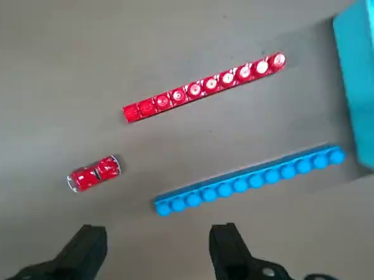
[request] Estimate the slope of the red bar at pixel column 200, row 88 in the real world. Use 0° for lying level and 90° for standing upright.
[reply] 0°.
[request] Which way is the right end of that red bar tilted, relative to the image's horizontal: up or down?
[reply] Up.
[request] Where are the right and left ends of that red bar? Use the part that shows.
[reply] column 285, row 58 and column 124, row 116
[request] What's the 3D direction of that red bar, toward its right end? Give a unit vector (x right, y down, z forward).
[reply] [0.94, -0.33, -0.01]
